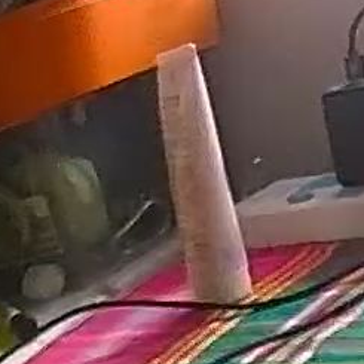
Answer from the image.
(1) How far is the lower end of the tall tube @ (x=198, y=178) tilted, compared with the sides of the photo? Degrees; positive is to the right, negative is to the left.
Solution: 11
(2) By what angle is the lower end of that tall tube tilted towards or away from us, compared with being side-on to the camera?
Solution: 7 degrees away
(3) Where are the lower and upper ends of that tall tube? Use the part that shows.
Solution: (x=224, y=307) and (x=177, y=50)
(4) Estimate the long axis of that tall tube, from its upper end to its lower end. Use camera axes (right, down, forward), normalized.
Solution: x=0.24, y=0.96, z=0.12
